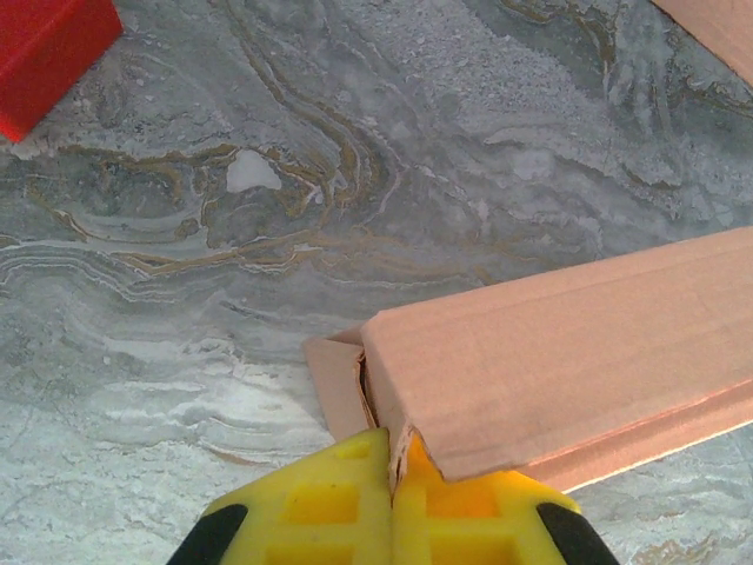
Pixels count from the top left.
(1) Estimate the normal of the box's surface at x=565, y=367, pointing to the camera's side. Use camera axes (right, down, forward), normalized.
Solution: x=0.05, y=-0.68, z=-0.74
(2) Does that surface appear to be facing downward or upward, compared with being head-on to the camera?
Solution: up
